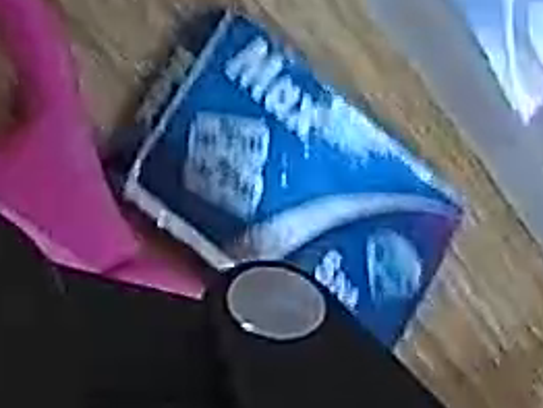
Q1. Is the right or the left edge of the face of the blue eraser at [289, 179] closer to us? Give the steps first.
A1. Normal (right, down, forward): [0.52, -0.07, -0.85]
Result: left

